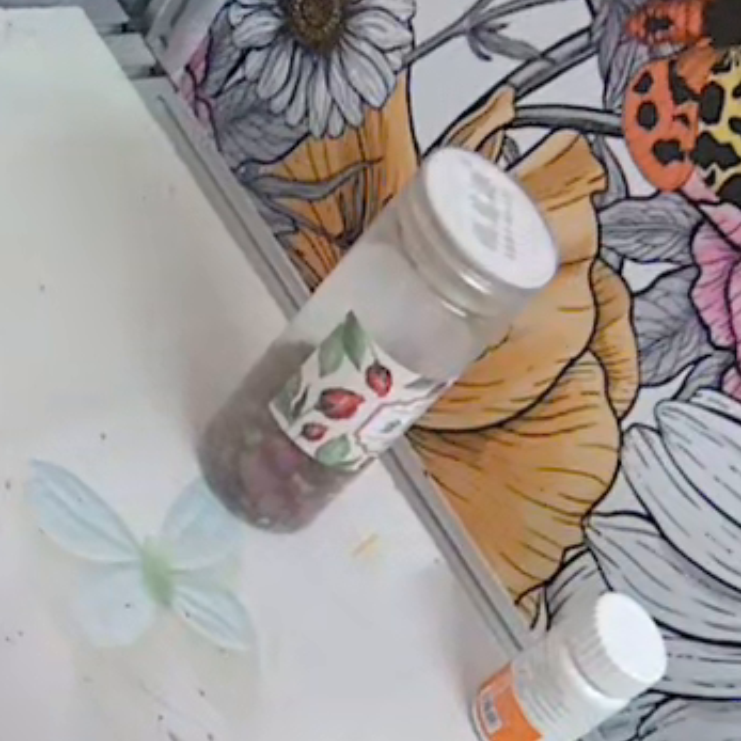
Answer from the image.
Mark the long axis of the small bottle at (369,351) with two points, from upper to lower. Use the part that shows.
(518,185) and (227,507)
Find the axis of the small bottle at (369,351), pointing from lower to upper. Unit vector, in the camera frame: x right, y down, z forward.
[0.60, -0.61, -0.52]
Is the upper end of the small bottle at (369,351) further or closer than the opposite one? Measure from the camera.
Closer
